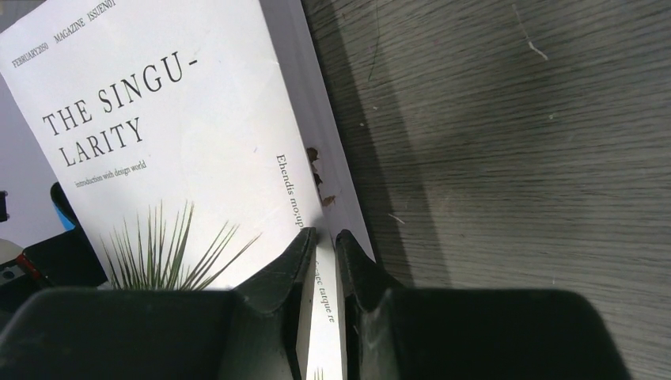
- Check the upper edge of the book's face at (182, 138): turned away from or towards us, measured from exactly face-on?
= towards us
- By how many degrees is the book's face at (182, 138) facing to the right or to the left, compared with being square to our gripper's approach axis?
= 26° to the left
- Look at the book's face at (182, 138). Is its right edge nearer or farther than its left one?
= nearer
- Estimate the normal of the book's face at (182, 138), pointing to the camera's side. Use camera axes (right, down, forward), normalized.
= [-0.38, 0.35, -0.85]
